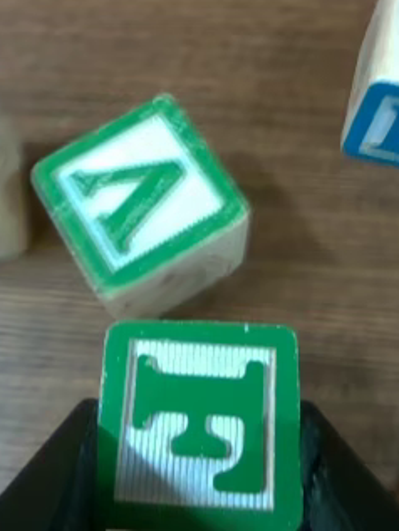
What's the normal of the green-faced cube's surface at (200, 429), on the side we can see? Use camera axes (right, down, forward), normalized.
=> x=-0.05, y=-0.32, z=-0.95
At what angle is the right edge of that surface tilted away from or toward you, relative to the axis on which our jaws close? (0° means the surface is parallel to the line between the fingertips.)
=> 2 deg toward
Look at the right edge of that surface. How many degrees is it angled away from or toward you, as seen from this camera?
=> 3 deg toward
